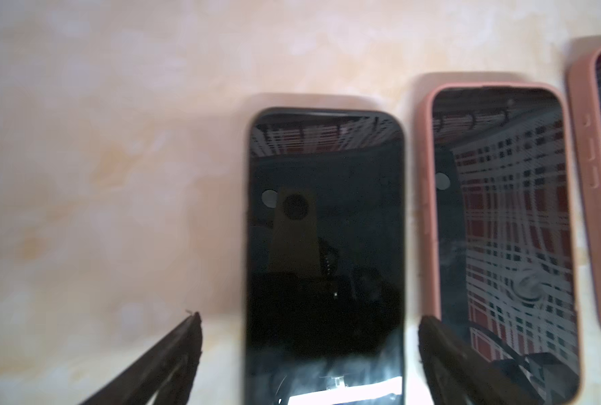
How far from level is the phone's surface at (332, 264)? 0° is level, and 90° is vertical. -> 2 degrees
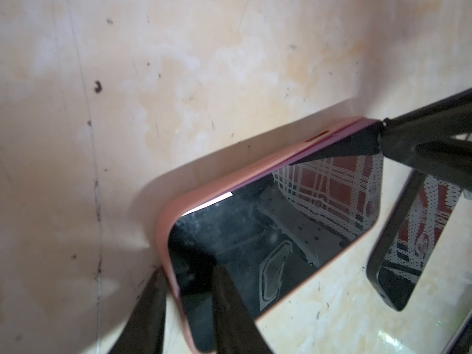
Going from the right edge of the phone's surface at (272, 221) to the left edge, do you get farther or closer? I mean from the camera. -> Closer
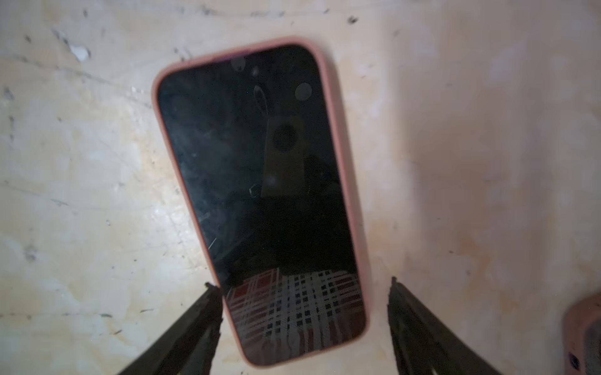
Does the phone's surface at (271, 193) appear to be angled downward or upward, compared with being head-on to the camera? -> Downward
